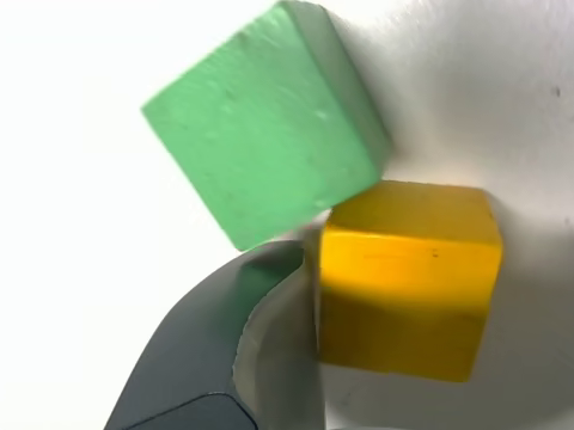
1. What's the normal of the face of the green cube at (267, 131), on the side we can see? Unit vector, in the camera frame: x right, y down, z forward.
x=-0.25, y=0.31, z=-0.92
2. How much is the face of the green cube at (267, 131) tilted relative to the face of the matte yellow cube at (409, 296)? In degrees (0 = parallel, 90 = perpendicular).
4°
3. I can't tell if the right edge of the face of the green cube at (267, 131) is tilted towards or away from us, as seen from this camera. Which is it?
towards us
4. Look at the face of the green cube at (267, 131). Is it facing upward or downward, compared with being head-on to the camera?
downward
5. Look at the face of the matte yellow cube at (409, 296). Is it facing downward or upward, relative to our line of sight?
downward
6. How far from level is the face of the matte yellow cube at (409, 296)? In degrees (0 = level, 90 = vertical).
7°
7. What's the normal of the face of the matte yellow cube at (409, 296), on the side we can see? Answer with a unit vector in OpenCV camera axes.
x=-0.26, y=0.25, z=-0.93
